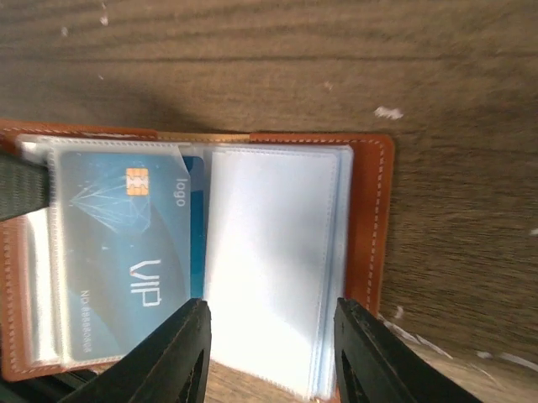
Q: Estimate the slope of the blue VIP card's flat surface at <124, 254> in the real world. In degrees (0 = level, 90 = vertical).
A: 44°
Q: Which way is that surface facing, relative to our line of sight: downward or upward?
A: downward
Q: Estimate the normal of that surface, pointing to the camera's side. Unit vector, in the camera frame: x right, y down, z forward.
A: (0.34, 0.14, -0.93)
